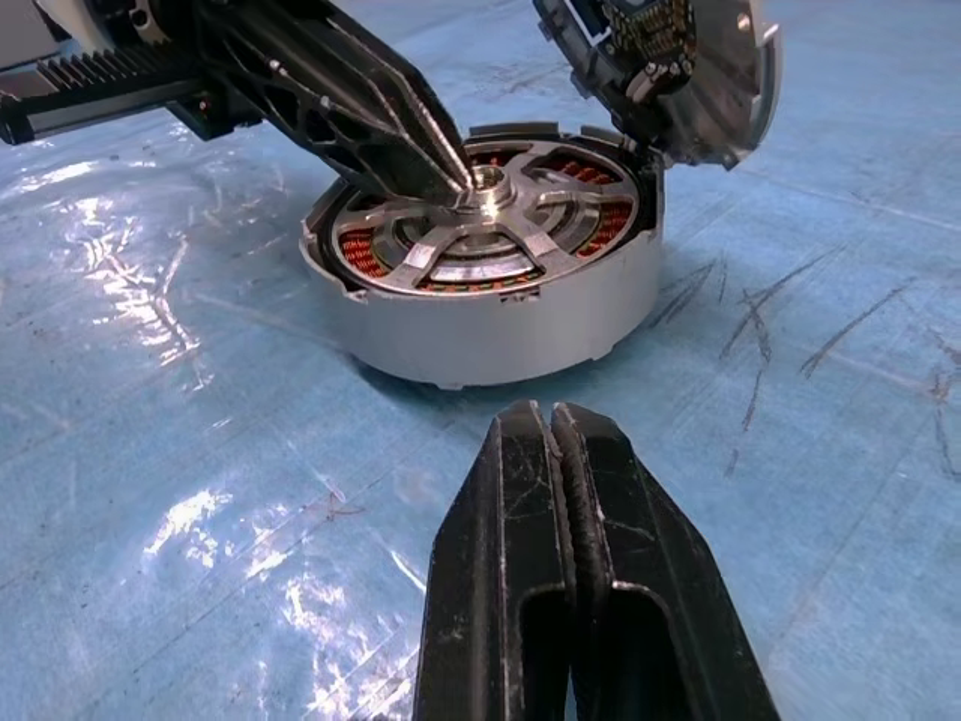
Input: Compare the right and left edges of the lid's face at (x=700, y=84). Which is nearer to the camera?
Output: Right
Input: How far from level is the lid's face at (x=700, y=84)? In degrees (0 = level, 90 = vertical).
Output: 78°
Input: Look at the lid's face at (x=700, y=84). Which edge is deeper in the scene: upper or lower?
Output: Lower
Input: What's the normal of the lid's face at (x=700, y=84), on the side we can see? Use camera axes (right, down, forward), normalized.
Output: x=-0.79, y=0.58, z=-0.18
